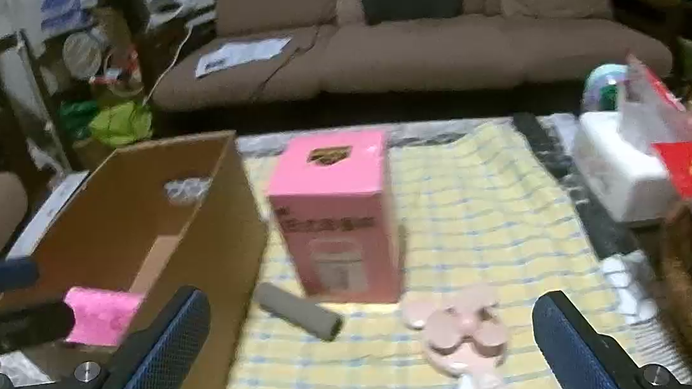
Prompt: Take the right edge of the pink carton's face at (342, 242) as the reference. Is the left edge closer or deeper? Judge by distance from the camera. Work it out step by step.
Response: Normal (right, down, forward): [-0.14, 0.61, -0.78]
Result: deeper

